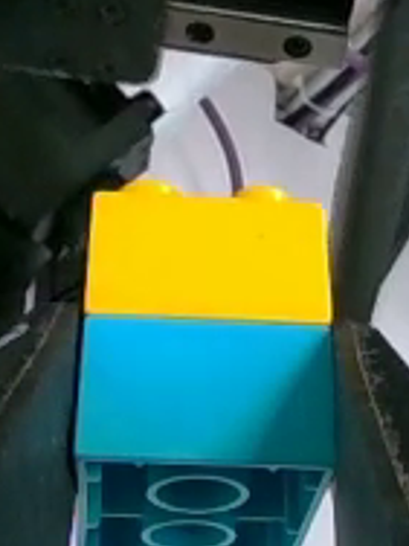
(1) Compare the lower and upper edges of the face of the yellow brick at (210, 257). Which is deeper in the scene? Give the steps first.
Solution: Normal (right, down, forward): [0.08, -0.54, -0.84]
Result: Upper.
